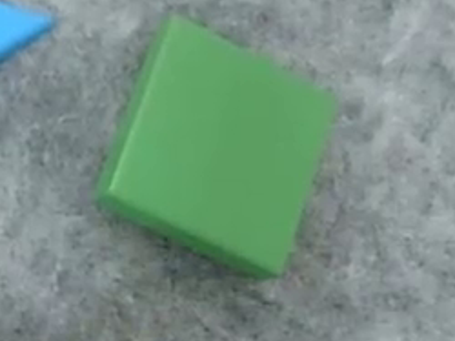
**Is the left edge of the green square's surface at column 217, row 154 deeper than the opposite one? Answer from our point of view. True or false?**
False

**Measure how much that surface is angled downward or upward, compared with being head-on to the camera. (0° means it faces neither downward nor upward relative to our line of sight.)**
12 degrees upward

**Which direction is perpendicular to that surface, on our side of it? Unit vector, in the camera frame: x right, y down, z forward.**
[0.46, -0.17, -0.87]

